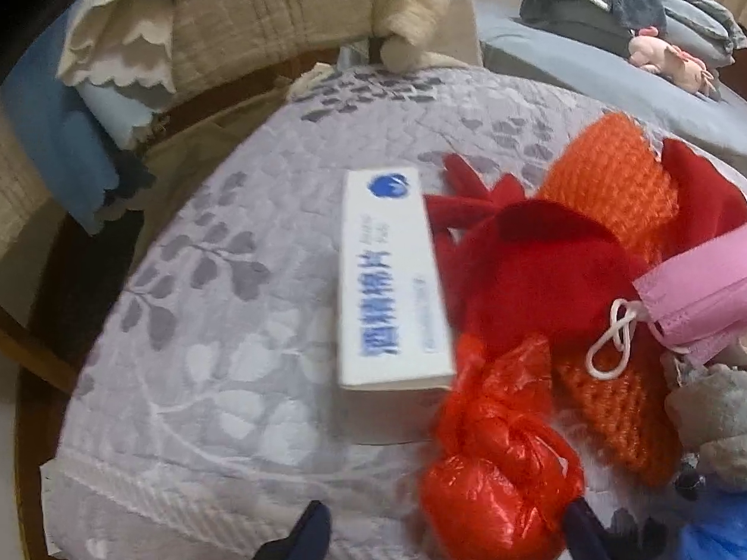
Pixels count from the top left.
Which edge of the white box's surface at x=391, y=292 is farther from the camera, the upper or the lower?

upper

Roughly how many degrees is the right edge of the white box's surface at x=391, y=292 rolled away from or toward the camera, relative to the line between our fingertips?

away by 6 deg

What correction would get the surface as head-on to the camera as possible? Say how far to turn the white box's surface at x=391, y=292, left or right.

turn it right by 1 deg

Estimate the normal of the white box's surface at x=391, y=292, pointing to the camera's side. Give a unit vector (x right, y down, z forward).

(-0.05, -0.65, -0.76)

